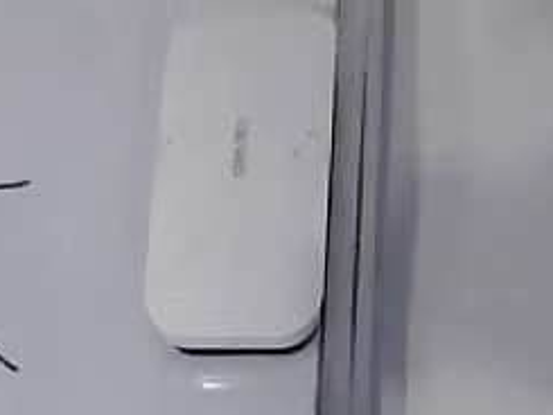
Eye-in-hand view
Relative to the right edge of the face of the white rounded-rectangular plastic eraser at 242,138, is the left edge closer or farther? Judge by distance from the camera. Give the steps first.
Normal (right, down, forward): (-0.10, -0.56, -0.82)
Result: Farther
